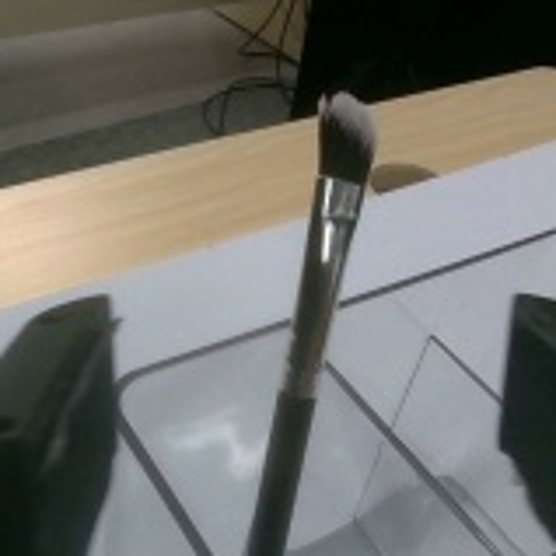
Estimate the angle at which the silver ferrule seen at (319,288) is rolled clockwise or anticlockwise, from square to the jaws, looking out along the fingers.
Clockwise by 11°

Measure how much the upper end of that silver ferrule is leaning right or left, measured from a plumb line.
Left by 5°

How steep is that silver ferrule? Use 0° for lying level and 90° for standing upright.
55°

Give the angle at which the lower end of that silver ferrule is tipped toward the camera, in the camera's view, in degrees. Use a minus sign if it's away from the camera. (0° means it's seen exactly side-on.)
-5

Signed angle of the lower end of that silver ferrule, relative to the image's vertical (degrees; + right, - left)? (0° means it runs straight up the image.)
-12

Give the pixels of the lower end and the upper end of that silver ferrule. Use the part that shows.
(297,396) and (341,180)

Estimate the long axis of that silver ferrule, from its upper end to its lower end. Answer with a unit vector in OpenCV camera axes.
(-0.19, 0.98, 0.07)

